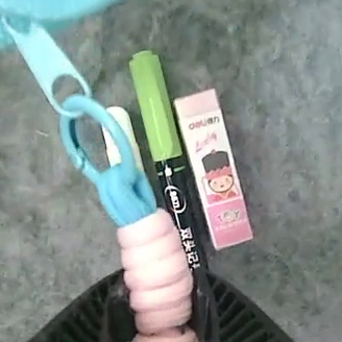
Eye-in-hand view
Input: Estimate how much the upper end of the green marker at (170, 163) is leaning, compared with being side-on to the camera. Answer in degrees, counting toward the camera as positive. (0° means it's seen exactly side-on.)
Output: 2
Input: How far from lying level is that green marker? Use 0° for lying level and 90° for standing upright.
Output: 1 deg.
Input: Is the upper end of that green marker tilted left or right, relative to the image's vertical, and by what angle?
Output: 15 deg left.
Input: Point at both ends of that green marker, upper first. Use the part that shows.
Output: (141, 51) and (198, 269)
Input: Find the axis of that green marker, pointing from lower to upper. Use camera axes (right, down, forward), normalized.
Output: x=-0.25, y=-0.97, z=-0.05
